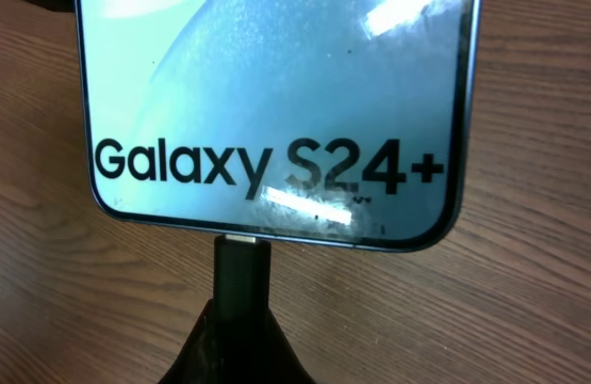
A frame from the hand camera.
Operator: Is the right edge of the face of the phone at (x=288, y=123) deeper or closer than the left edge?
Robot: closer
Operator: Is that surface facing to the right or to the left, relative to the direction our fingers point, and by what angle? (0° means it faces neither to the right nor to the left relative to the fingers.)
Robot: to the left by 16 degrees
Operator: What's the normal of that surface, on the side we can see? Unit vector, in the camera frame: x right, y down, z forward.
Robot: x=-0.13, y=0.17, z=-0.98
